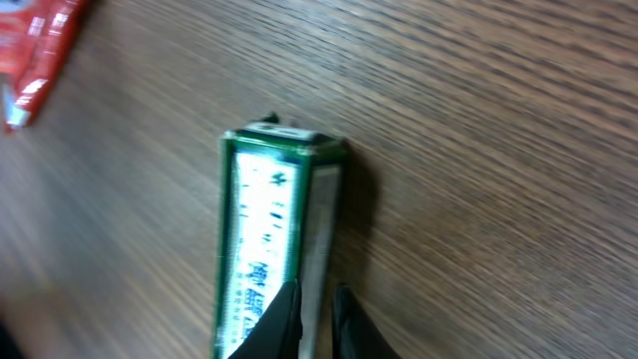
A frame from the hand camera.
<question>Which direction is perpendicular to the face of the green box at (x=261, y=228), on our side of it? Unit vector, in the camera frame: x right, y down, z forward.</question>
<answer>[-0.45, 0.18, -0.87]</answer>
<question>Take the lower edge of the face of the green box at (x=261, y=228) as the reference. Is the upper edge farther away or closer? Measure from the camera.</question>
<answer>Closer.</answer>
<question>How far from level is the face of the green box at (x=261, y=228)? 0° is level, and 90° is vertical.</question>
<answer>3°.</answer>
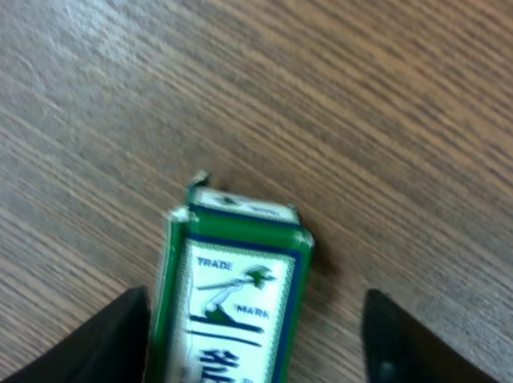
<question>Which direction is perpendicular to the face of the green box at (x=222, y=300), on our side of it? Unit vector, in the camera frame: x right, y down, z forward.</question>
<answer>[0.07, 0.17, -0.98]</answer>
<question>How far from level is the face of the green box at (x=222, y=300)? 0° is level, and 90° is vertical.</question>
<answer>7°.</answer>
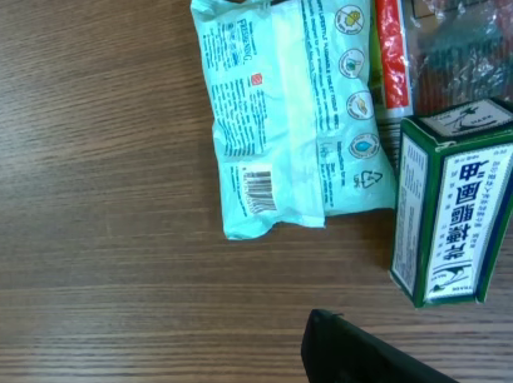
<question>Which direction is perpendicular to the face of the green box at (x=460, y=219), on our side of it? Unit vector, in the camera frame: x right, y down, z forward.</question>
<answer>[0.19, 0.60, -0.78]</answer>
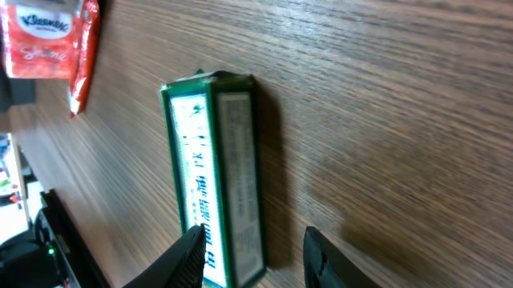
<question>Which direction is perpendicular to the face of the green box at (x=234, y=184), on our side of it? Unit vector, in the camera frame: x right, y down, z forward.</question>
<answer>[0.73, 0.06, -0.68]</answer>
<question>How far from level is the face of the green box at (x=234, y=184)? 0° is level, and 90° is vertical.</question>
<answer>88°.</answer>
